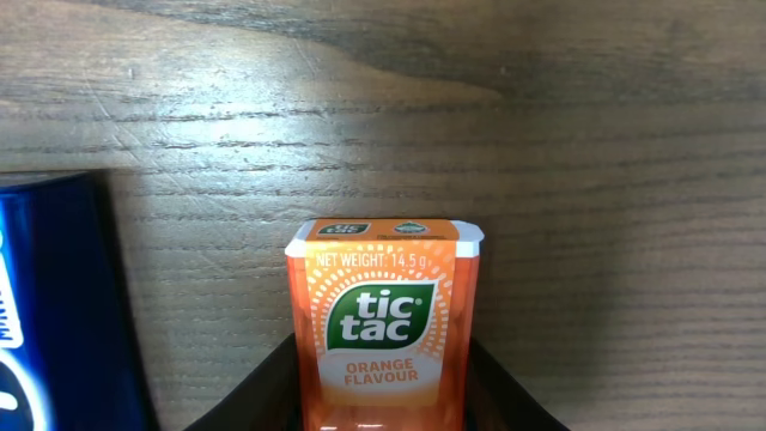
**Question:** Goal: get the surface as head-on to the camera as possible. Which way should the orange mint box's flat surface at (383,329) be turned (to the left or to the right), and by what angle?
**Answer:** turn it 2 degrees to the left

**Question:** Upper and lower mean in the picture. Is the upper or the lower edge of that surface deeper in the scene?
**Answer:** the lower edge

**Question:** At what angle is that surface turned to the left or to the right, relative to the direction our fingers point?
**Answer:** 5 degrees to the right

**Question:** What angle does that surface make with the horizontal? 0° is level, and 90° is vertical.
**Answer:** 4 degrees

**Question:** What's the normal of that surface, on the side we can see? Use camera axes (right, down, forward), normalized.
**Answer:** x=0.03, y=0.18, z=-0.98

